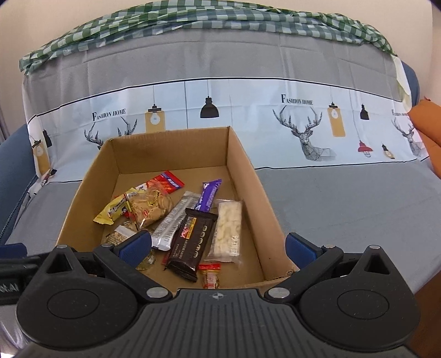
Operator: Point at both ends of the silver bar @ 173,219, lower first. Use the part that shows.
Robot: 154,248 and 193,190
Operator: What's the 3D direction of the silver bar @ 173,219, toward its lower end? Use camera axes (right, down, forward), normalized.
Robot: x=-0.24, y=0.44, z=-0.87
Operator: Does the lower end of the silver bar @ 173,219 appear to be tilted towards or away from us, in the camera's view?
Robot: towards us
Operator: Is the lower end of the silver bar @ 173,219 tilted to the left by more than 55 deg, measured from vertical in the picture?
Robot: nope
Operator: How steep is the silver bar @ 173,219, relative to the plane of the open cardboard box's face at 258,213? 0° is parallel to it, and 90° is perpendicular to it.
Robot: 24 deg
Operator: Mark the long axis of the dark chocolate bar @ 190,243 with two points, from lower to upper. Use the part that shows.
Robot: 178,276 and 203,209
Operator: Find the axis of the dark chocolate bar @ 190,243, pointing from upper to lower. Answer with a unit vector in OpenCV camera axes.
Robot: x=-0.24, y=0.67, z=-0.70
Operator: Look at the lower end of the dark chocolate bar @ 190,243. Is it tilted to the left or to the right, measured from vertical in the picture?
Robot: to the left
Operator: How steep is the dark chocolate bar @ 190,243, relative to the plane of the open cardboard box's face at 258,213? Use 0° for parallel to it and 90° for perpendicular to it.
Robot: 24 deg
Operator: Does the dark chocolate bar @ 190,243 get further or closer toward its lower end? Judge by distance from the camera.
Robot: closer
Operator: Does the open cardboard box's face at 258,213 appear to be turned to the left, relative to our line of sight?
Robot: yep
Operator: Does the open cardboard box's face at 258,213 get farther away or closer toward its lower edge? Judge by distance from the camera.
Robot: farther away
